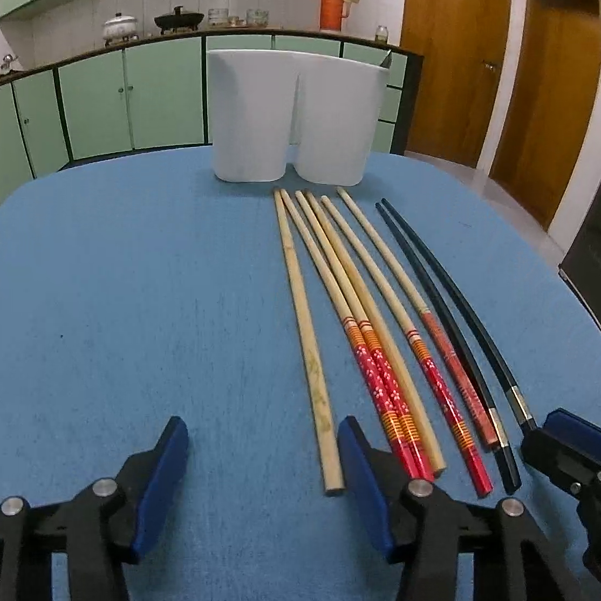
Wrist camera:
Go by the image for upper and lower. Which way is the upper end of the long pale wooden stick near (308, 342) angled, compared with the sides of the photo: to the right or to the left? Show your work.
Ends: upper (275, 190); lower (334, 494)
Result: left
